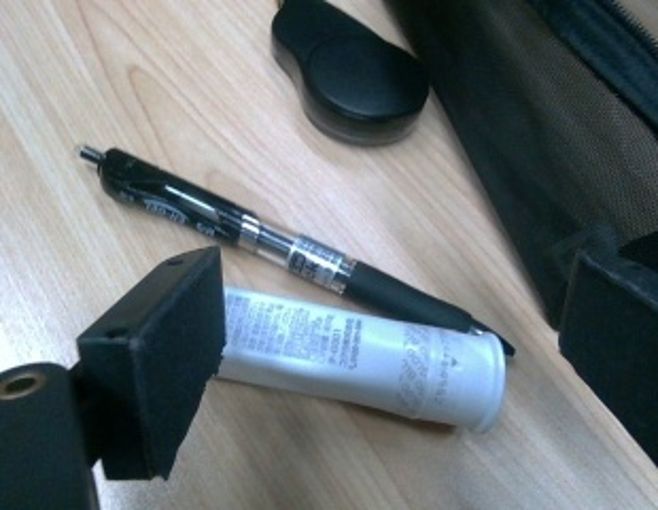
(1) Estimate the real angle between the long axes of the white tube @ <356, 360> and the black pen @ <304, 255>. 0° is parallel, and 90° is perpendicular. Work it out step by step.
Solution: Ends: right <502, 392>; left <215, 328>
Axis, left to right (right, down, forward): (0.97, 0.20, -0.10)
Other ends: right <516, 348>; left <74, 155>
Other axis, left to right: (0.91, 0.40, -0.08)
Result: 12 degrees
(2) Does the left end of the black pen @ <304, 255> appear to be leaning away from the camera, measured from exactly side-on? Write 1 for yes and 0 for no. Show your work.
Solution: Ends: left <74, 155>; right <516, 348>
Axis, right to left (right, down, forward): (-0.91, -0.40, 0.08)
Result: 1
